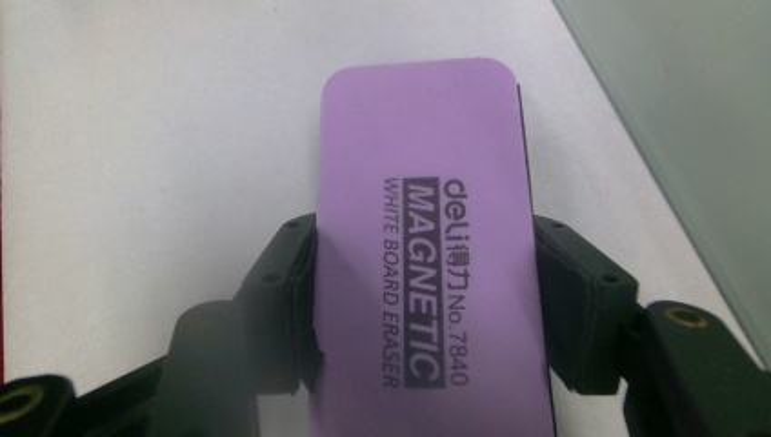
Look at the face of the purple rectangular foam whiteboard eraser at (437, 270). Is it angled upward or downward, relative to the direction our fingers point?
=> up
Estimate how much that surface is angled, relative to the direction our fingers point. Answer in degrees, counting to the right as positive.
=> -6
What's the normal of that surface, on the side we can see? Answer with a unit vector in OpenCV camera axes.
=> x=-0.08, y=-0.26, z=-0.96
